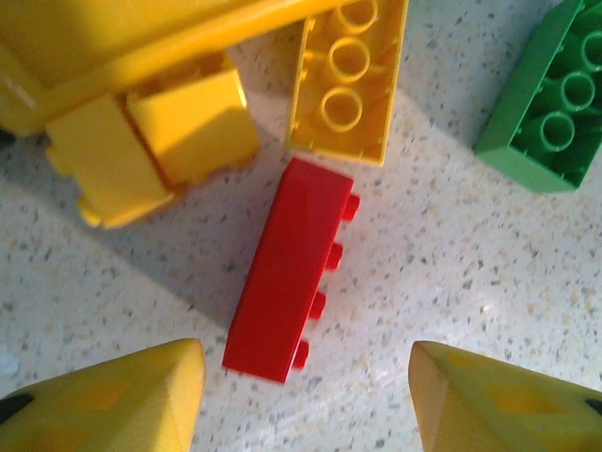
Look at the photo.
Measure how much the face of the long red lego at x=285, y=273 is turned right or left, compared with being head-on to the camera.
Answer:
1° right
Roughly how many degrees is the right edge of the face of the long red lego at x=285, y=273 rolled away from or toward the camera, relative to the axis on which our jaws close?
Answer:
4° away
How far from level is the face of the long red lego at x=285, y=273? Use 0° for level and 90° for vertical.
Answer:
4°
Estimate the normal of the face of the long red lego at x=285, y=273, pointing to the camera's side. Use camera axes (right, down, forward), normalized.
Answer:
(0.05, 0.02, -1.00)
